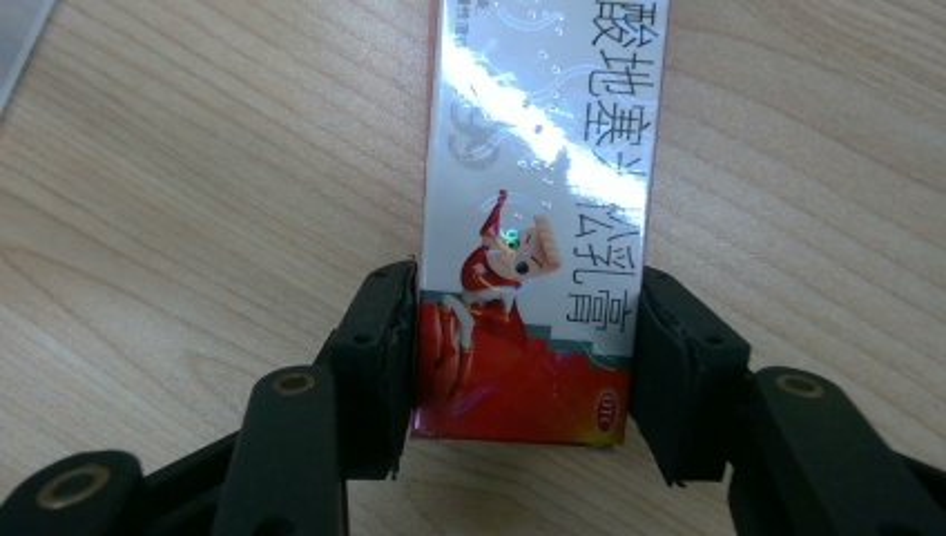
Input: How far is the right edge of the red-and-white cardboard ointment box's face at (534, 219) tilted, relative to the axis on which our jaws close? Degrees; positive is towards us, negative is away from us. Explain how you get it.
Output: Normal (right, down, forward): x=-0.06, y=0.11, z=-0.99
Line between the fingertips: x=1.00, y=0.01, z=0.01
Result: 4
